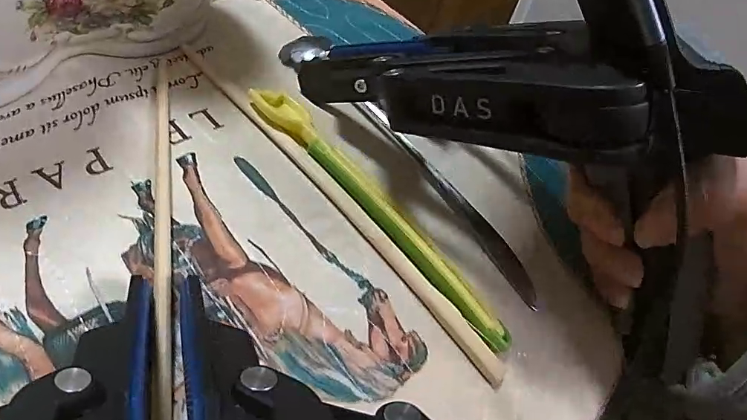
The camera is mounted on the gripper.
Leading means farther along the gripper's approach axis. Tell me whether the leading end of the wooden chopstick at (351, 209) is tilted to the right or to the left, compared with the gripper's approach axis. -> left
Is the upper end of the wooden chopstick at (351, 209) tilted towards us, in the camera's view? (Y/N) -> N
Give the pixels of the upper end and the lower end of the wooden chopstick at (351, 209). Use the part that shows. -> (180, 48) and (502, 383)
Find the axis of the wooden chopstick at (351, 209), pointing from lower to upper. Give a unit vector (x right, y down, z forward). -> x=-0.69, y=-0.68, z=0.24
